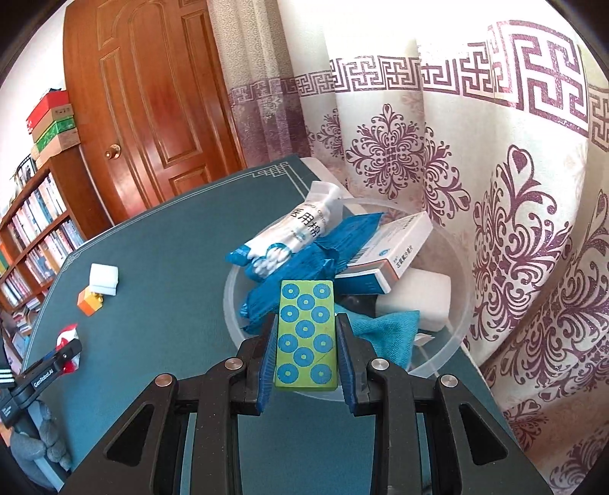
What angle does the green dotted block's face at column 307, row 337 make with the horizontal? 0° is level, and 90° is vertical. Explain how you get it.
Normal (right, down, forward): [-0.03, -0.57, -0.82]
Up: [-0.17, -0.75, -0.64]
Result: 17°

